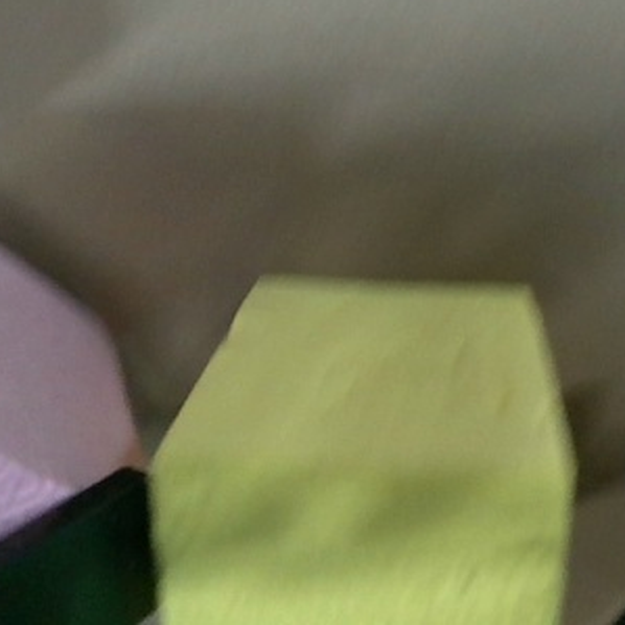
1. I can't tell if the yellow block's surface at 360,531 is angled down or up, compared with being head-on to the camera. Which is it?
down
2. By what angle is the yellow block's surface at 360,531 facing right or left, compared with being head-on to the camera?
7° left
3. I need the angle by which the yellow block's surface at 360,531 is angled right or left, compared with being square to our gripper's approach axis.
1° left
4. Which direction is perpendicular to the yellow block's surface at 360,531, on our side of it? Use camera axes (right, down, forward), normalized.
[-0.17, 0.26, -0.95]
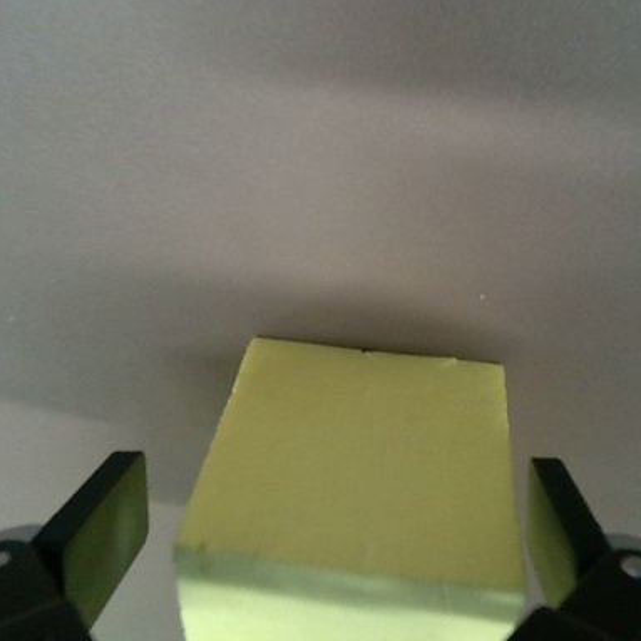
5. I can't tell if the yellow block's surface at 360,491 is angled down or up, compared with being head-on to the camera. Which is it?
up
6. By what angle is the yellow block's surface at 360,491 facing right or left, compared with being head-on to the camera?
3° right
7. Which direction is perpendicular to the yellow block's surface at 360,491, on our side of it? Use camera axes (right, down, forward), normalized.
[0.01, -0.77, -0.63]
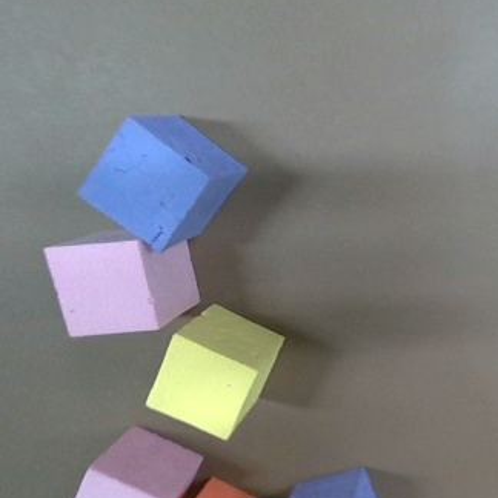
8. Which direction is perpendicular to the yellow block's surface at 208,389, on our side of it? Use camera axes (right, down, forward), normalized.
[-0.41, 0.17, -0.90]
